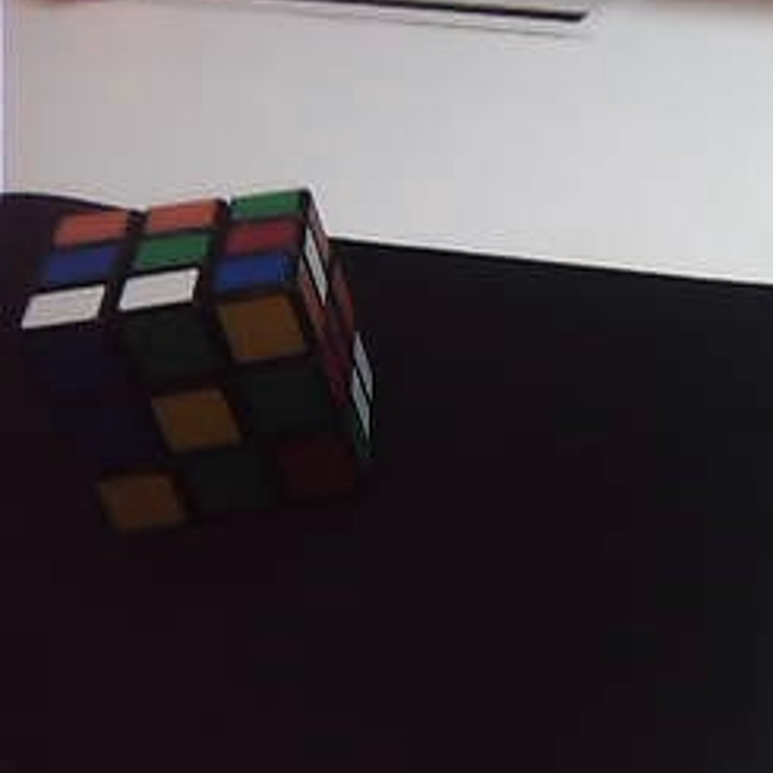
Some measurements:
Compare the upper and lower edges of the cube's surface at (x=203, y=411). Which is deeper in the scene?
Lower.
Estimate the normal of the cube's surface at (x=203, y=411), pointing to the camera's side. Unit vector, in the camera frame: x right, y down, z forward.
x=0.00, y=0.51, z=-0.86
